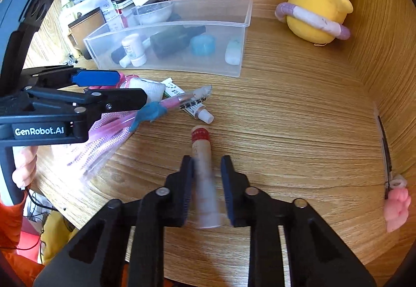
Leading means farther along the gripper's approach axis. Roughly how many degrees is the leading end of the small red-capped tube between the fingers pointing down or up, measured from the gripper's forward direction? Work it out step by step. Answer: Ends: upper (200, 125); lower (209, 228)
Axis, lower to upper (right, down, forward): x=-0.09, y=-0.86, z=0.50
Fingers: x=-0.02, y=-0.38, z=0.92
Result: 37° up.
